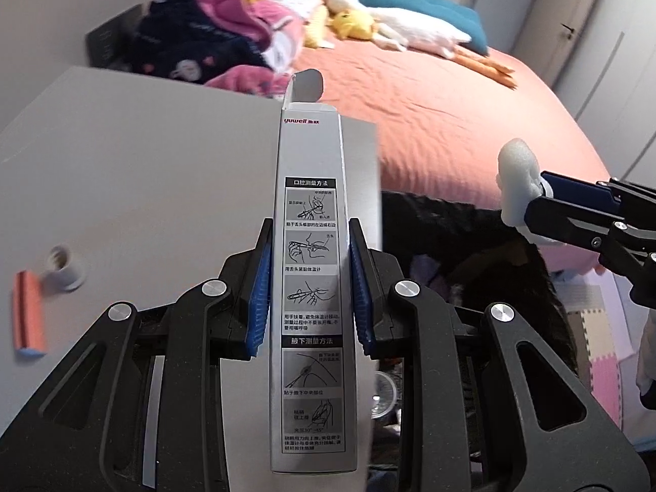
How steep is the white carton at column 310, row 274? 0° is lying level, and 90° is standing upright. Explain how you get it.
Ends: lower column 310, row 473; upper column 310, row 70
Axis, upper to lower (right, down, forward): x=0.02, y=0.94, z=-0.33
Up: x=0.22, y=-0.49, z=-0.84
Result: 10°
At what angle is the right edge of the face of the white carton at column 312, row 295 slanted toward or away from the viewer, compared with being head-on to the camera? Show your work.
Normal (right, down, forward): x=0.13, y=-0.34, z=-0.93
Result: Away by 5°
